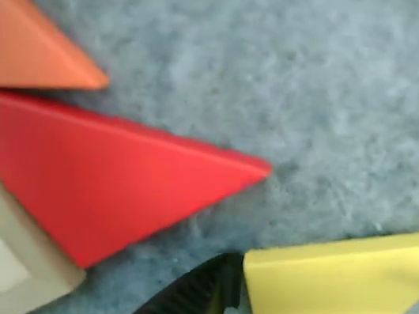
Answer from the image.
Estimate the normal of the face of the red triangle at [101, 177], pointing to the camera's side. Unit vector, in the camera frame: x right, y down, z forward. x=-0.23, y=0.30, z=-0.92
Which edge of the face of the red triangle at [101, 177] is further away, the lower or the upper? Lower
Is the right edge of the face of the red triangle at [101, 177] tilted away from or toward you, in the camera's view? Toward
